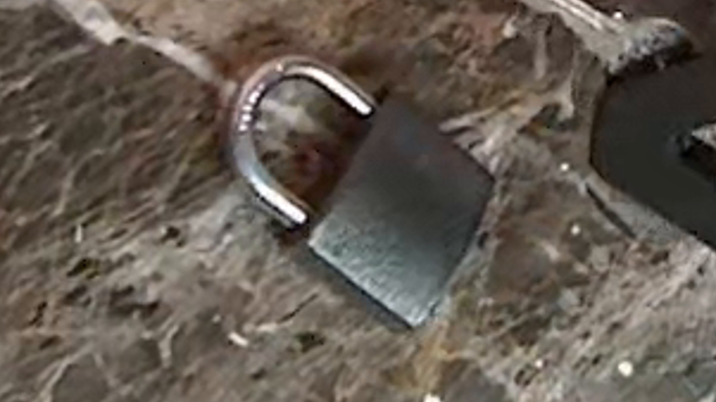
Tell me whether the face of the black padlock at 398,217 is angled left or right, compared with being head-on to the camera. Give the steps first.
Normal (right, down, forward): x=0.51, y=-0.08, z=-0.86
Result: Right.

